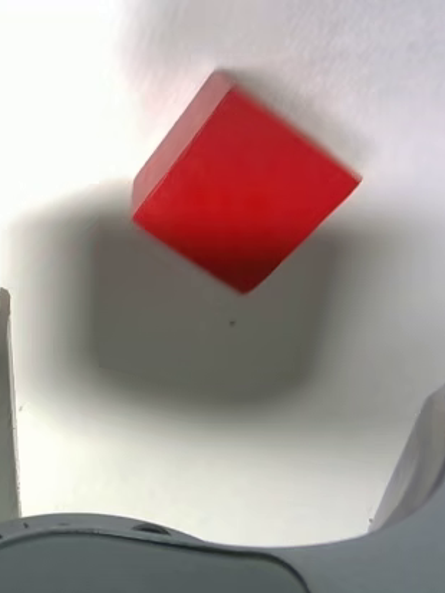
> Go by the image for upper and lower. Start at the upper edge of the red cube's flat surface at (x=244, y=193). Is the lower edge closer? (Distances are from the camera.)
no
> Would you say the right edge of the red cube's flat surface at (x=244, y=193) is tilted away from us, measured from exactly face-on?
yes
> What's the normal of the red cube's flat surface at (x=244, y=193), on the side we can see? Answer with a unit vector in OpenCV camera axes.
x=0.11, y=0.43, z=-0.90
